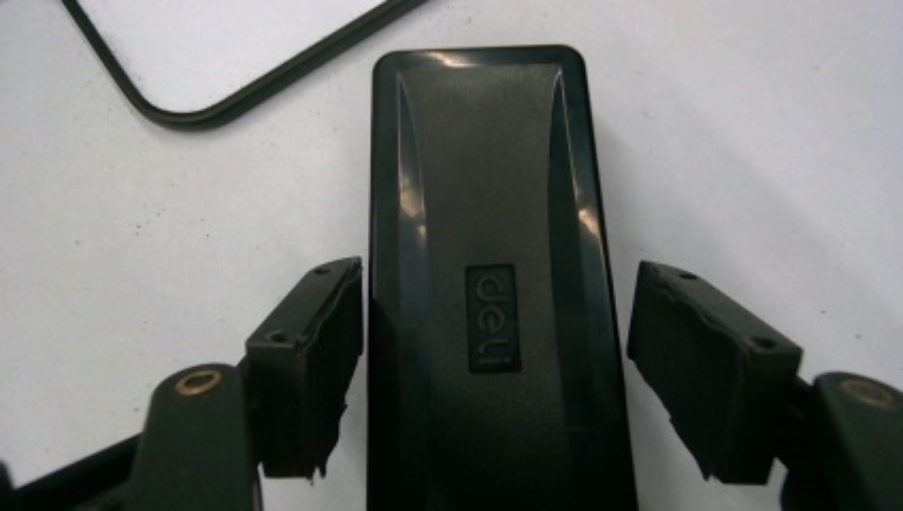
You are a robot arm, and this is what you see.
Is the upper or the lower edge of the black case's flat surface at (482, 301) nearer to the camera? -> lower
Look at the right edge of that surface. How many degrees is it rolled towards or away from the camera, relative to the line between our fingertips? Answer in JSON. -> {"direction": "towards", "degrees": 1}
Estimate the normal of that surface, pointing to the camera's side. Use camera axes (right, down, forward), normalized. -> [-0.01, -0.24, -0.97]
